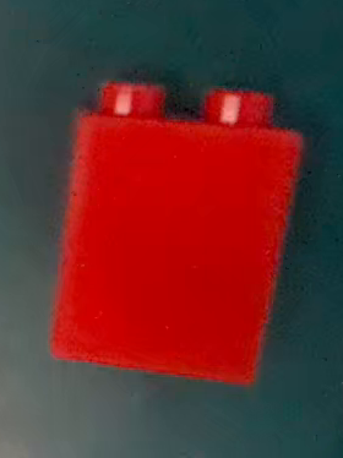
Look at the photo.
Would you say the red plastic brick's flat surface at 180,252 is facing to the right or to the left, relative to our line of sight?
right
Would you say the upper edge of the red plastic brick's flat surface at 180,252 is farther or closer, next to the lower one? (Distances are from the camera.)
closer
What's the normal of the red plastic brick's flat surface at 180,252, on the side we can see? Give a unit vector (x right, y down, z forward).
[0.19, 0.20, -0.96]
